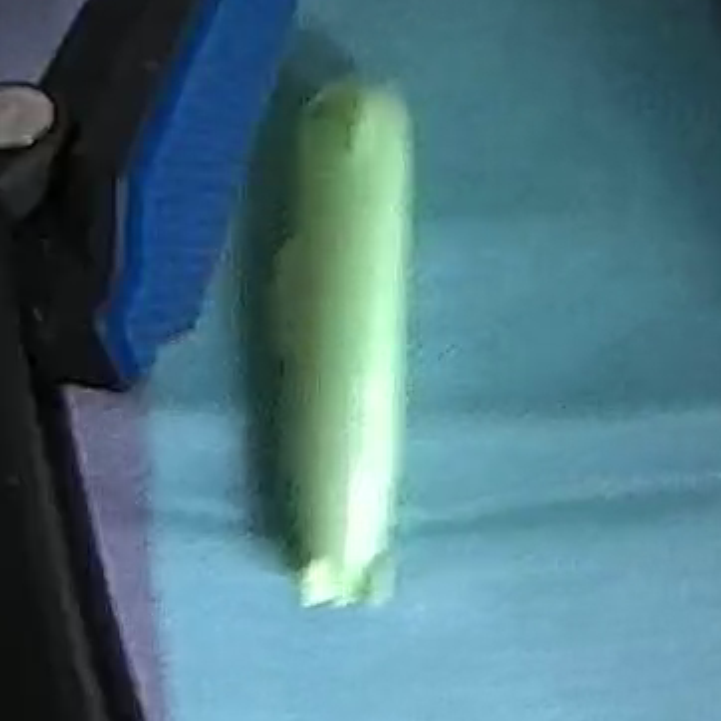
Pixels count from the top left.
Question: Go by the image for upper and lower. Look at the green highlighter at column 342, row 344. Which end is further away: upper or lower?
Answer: the lower end

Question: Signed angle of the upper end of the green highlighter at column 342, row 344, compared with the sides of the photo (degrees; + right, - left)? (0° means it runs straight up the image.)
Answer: 1

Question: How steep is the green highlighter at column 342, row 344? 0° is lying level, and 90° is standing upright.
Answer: 1 degree

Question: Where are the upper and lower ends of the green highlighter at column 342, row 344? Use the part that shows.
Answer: column 351, row 75 and column 341, row 608

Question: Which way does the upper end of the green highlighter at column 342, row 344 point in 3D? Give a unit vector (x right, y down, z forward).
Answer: (0.04, -0.99, -0.16)

